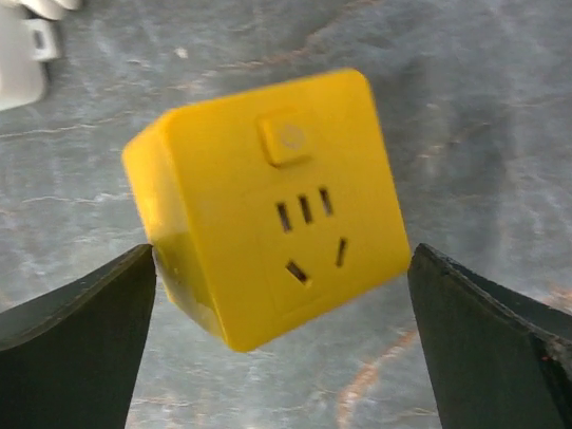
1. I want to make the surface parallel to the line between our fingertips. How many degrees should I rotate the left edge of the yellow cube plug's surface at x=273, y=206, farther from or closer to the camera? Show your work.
Normal (right, down, forward): (0.38, 0.01, -0.92)
Line between the fingertips: (1.00, 0.00, 0.00)
Result: Turn it farther from the camera by 23 degrees.
